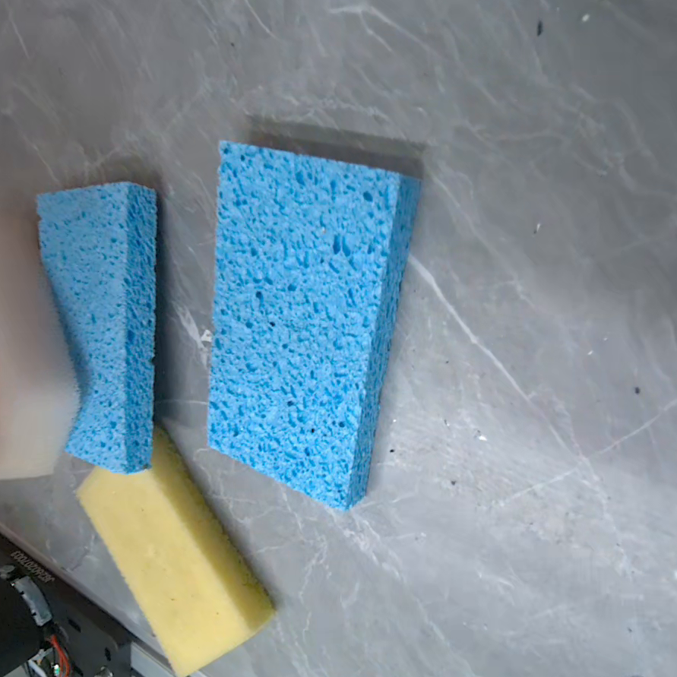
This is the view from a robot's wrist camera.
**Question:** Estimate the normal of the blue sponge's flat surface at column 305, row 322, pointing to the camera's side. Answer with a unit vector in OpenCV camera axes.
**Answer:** [-0.54, 0.15, -0.83]

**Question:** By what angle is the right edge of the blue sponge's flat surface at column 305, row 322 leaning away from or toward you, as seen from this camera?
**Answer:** toward by 36 deg

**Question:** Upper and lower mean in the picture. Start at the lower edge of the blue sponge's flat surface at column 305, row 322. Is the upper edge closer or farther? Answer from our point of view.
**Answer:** closer

